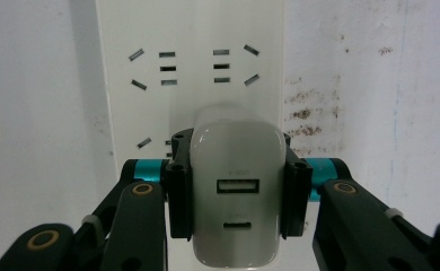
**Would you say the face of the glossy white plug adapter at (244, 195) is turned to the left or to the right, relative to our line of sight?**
to the right

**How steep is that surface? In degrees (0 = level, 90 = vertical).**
1 deg

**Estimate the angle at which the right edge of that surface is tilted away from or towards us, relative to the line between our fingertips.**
0 deg

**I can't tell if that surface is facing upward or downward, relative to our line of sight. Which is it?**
downward

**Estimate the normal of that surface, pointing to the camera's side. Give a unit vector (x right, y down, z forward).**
x=0.07, y=0.22, z=-0.97

